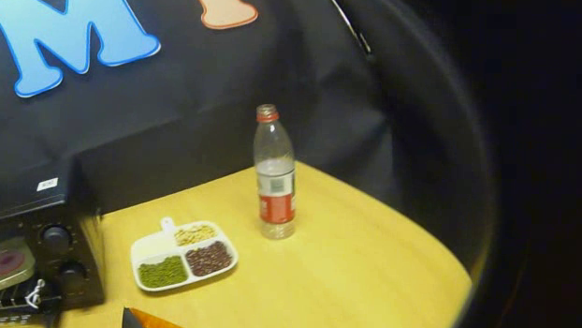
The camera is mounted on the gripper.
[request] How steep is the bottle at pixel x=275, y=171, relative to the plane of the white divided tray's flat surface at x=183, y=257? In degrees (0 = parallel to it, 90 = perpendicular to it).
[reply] 82°
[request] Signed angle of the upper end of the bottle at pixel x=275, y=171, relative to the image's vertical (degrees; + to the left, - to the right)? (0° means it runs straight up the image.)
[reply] 5
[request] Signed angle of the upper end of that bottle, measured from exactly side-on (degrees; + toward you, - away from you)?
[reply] 18
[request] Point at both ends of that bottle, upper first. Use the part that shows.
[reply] x=264, y=104 and x=276, y=238
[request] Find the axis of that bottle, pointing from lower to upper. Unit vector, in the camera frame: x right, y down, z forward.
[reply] x=-0.06, y=-0.96, z=-0.27
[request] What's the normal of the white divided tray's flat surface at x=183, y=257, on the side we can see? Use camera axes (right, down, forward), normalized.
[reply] x=-0.05, y=-0.91, z=-0.40
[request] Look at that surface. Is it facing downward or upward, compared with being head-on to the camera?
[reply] up
